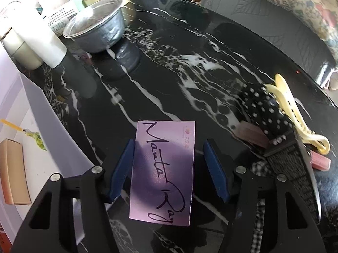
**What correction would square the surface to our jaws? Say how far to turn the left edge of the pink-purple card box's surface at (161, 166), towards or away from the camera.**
Turn it towards the camera by 9°.

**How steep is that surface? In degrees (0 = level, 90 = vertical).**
1°.

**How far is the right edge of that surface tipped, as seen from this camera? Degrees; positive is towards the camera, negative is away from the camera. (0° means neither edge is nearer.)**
11

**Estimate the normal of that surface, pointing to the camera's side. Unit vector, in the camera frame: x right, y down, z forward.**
[-0.14, -0.25, -0.96]

